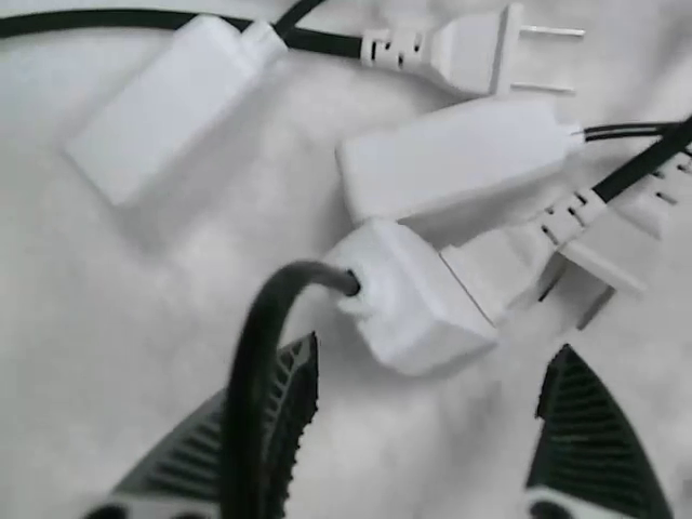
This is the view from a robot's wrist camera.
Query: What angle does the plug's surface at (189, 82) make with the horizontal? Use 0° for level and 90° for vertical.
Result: 7 degrees
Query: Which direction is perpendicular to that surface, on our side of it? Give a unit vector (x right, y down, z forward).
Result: (0.08, 0.34, -0.94)
